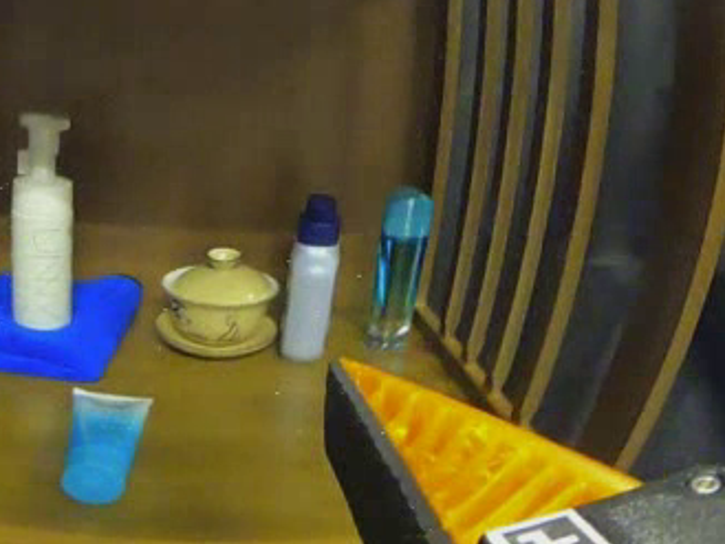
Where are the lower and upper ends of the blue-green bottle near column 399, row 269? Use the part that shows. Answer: column 383, row 352 and column 411, row 186
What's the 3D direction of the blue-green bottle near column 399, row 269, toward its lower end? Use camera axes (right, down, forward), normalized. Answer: (-0.10, 0.89, 0.44)
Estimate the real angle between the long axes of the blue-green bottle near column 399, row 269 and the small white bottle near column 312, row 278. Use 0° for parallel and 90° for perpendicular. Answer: 8°
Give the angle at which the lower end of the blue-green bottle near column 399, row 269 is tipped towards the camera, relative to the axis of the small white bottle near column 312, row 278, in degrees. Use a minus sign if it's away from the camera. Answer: -8
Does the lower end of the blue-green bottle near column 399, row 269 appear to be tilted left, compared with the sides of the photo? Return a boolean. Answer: true
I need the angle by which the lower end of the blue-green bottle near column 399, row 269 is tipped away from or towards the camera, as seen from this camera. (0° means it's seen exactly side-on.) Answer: 26° away from the camera
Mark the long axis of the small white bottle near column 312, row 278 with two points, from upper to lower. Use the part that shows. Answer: column 321, row 194 and column 300, row 362
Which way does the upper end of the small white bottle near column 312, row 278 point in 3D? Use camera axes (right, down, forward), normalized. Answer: (0.10, -0.95, -0.30)
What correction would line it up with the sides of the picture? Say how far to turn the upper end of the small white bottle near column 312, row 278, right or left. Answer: turn it 7° left
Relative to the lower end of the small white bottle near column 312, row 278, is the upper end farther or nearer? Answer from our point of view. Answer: nearer
